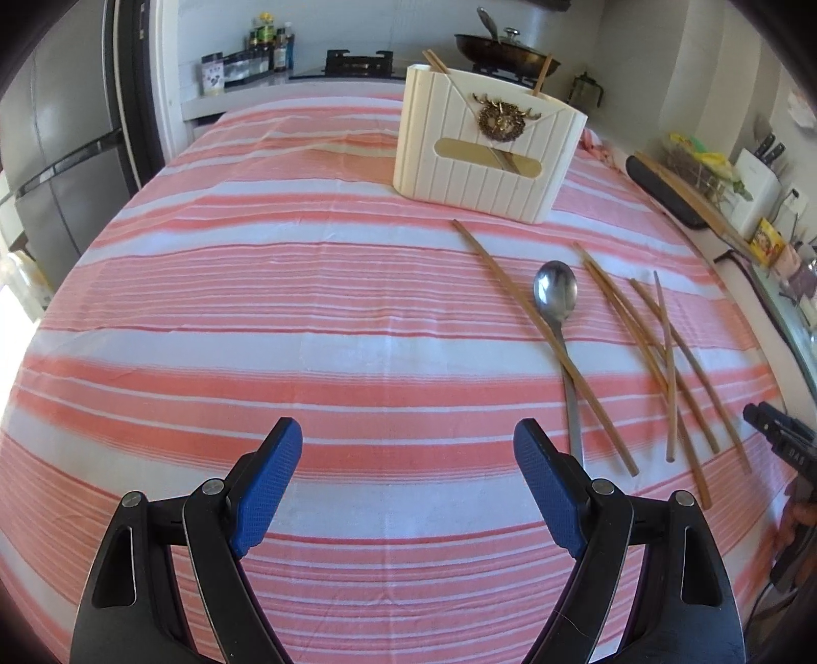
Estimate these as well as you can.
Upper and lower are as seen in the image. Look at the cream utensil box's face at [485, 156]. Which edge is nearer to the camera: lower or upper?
the upper edge
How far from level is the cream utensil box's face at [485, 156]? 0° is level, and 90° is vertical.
90 degrees
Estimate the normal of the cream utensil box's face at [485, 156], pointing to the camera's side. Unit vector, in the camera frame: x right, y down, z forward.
[-0.10, 0.78, -0.62]
